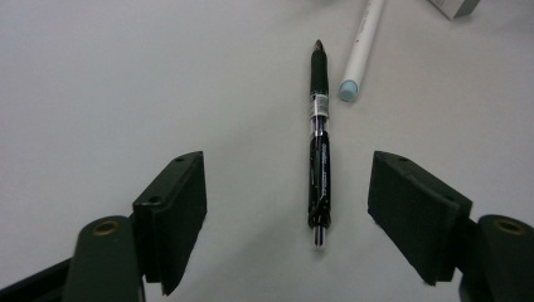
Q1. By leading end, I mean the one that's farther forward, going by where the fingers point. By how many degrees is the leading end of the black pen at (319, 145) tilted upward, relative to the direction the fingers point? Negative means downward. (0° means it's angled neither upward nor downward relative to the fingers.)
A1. 42

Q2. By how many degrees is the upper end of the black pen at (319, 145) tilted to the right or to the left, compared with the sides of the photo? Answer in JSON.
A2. {"direction": "none", "degrees": 0}

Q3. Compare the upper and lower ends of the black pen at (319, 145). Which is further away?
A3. upper

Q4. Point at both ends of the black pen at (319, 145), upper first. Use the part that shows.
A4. (318, 40) and (319, 248)

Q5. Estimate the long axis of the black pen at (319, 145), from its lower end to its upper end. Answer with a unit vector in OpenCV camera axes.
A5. x=0.09, y=-0.86, z=0.50

